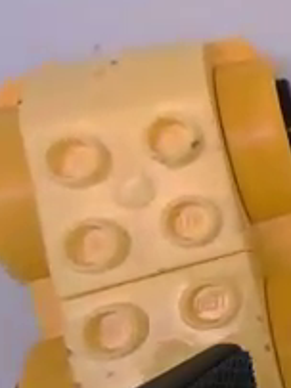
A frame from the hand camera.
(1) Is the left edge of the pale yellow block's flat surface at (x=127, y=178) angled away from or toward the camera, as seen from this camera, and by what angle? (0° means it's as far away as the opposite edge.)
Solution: 12° away from the camera.
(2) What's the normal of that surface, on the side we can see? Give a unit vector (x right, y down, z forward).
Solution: (-0.19, -0.09, -0.98)
